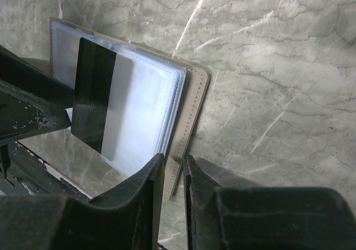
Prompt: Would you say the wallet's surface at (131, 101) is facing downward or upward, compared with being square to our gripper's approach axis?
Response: upward

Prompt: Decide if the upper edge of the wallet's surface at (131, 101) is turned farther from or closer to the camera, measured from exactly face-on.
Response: closer to the camera

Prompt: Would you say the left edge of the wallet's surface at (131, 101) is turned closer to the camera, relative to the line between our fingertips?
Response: no

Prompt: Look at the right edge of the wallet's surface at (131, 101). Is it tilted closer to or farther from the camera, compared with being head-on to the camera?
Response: closer to the camera

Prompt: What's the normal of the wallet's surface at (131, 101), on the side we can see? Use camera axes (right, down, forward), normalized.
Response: [-0.55, 0.22, -0.80]

